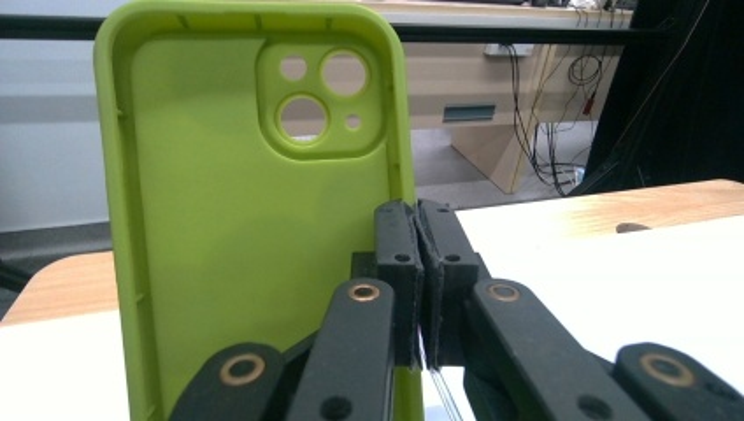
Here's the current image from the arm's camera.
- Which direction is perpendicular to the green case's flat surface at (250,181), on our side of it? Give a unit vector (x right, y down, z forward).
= (0.17, 0.00, -0.99)
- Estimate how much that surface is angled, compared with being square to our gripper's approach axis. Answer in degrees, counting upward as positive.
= 18
